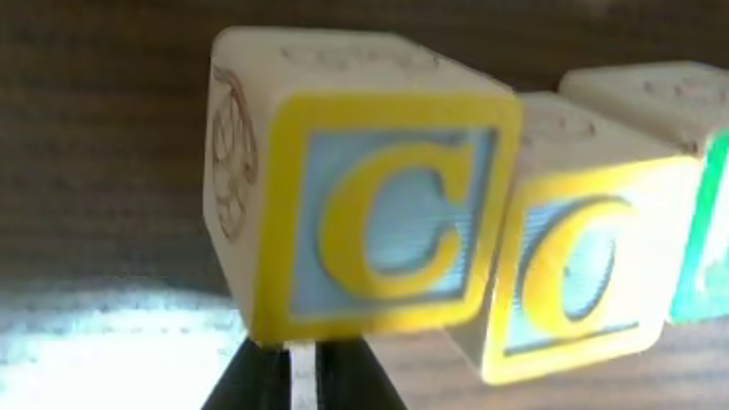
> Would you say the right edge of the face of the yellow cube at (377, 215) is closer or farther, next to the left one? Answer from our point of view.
farther
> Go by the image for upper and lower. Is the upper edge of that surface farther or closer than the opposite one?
closer
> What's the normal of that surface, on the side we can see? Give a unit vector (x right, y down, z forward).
(0.35, 0.38, -0.86)
